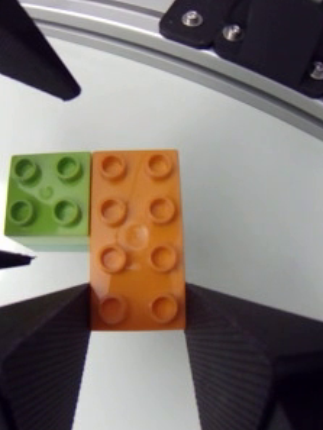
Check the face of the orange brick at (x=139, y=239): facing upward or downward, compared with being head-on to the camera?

Up

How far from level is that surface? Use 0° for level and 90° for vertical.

4 degrees

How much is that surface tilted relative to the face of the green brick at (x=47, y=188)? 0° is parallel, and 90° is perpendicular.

1 degree

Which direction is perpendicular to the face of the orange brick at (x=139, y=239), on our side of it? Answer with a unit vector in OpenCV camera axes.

(0.03, -0.25, -0.97)

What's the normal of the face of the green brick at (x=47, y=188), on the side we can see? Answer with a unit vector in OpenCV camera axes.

(0.04, -0.25, -0.97)

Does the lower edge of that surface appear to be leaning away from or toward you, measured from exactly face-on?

Toward

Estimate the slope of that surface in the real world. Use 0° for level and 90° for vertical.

4 degrees

